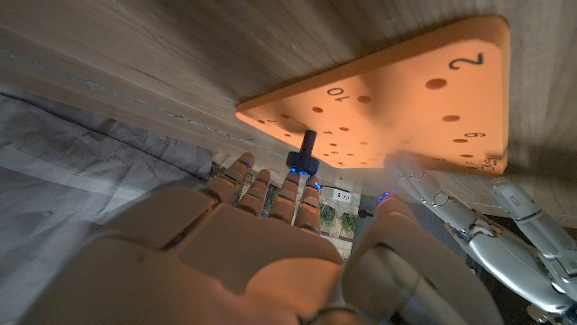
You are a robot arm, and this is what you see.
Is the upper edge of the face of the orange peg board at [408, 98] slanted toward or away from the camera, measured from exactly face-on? Toward the camera.
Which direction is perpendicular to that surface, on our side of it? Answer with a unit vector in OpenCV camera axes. x=-0.20, y=0.97, z=-0.17
